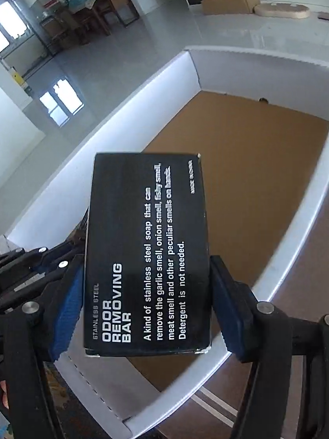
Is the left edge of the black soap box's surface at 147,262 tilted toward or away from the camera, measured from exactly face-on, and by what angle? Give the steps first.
Normal (right, down, forward): (0.09, -0.29, -0.95)
Result: toward by 1°
